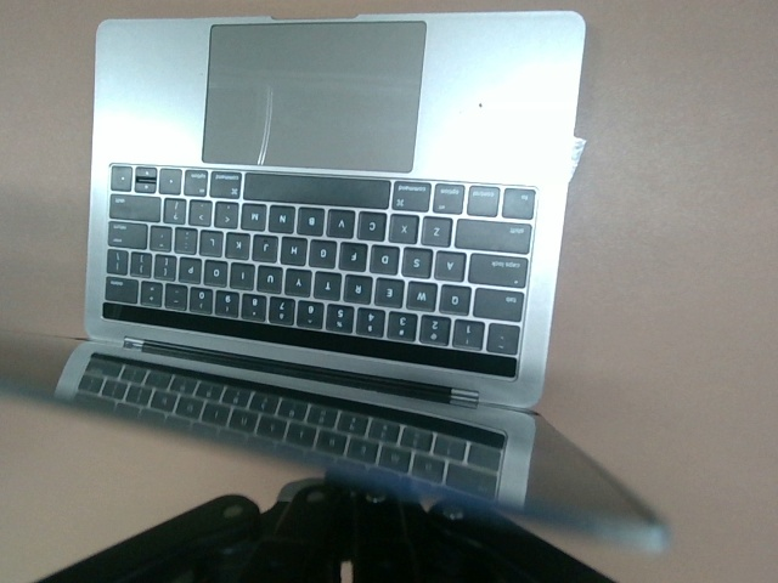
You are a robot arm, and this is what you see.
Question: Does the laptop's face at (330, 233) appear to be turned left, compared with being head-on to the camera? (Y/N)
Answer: Y

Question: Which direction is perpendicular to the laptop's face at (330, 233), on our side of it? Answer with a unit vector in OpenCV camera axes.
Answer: (-0.23, 0.04, -0.97)

